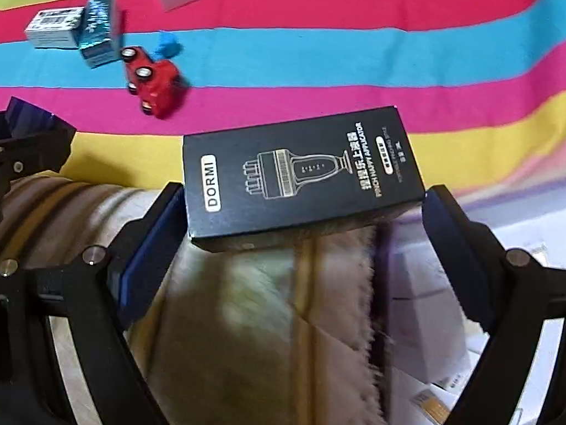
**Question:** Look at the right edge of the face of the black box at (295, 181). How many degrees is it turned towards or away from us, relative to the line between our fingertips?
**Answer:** 4 degrees away

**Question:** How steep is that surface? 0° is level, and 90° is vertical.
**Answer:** 4 degrees

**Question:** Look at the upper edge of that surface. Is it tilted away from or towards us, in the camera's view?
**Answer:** away

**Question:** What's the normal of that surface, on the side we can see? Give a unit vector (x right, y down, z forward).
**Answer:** (0.01, -0.21, -0.98)

